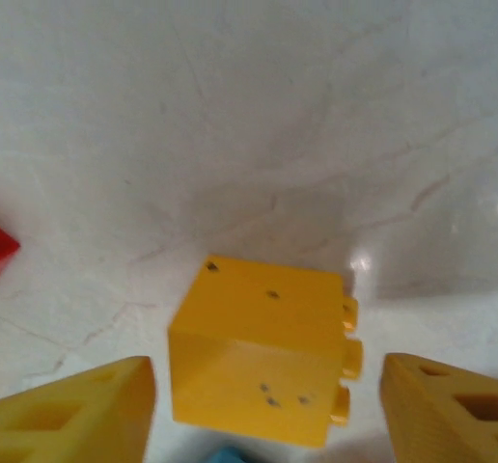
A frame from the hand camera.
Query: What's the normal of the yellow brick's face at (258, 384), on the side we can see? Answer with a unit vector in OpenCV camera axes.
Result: [-0.21, 0.41, -0.89]
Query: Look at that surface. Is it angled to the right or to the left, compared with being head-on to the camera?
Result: left
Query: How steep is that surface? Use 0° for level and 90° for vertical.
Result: 2°
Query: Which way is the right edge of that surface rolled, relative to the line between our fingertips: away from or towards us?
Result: towards
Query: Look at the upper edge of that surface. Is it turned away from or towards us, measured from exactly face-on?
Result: towards
